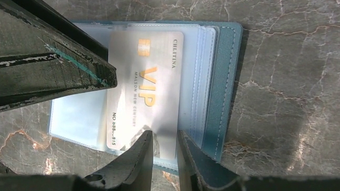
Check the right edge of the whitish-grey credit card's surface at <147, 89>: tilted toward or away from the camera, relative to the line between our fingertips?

Toward

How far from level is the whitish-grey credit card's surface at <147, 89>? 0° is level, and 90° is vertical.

8°

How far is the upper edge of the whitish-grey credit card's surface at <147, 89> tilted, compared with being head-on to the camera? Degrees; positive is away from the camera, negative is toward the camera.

-4

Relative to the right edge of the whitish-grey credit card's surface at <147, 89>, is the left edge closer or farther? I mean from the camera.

Farther

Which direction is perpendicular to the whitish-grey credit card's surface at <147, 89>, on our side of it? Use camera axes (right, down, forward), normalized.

x=-0.33, y=0.08, z=-0.94

